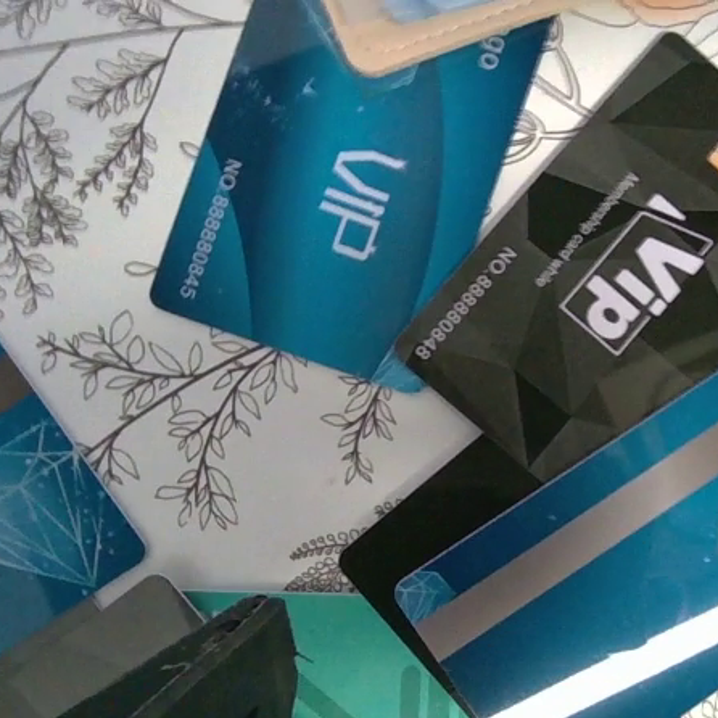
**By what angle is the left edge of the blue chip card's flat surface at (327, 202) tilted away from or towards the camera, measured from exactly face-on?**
away from the camera by 9 degrees

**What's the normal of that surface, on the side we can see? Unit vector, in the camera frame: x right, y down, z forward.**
[-0.11, -0.01, -0.99]

